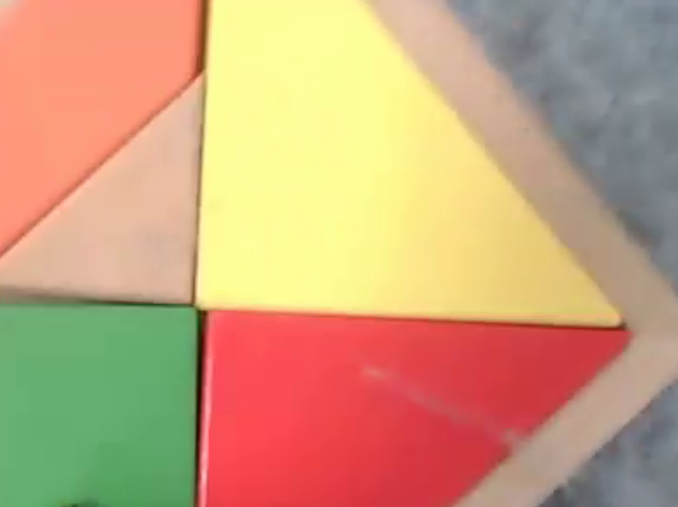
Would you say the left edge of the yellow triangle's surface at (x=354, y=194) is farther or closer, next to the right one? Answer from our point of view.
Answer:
Closer.
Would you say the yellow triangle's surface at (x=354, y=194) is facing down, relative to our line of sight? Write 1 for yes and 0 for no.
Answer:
0
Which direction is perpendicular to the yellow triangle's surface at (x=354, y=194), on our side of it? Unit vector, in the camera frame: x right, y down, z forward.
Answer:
[0.29, -0.11, -0.95]
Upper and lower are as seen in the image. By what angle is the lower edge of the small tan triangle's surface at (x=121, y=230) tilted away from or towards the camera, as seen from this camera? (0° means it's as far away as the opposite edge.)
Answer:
Towards the camera by 7 degrees.
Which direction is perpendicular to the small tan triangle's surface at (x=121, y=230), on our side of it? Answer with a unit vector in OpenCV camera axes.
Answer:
[0.26, -0.09, -0.96]
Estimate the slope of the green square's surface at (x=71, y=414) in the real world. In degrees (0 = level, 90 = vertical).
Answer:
3 degrees.
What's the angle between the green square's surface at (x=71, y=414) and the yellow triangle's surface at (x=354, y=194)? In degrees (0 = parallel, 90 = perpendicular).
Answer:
2 degrees.
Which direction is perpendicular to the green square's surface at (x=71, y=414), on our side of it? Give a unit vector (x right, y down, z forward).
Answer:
[0.26, -0.10, -0.96]
